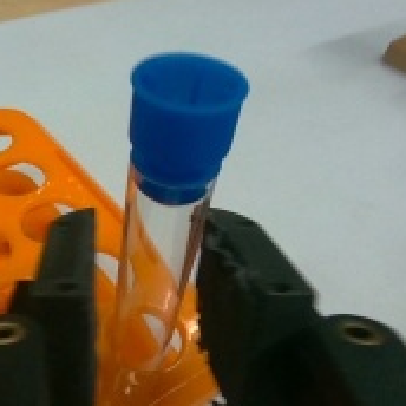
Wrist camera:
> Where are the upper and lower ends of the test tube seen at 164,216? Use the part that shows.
194,54 and 135,372
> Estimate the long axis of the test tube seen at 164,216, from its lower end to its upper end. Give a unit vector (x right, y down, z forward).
(0.18, -0.76, -0.63)
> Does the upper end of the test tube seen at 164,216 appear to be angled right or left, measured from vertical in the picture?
right
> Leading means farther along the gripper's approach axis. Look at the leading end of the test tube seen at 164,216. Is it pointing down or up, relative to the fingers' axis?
down
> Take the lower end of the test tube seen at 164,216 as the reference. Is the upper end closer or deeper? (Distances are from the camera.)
closer
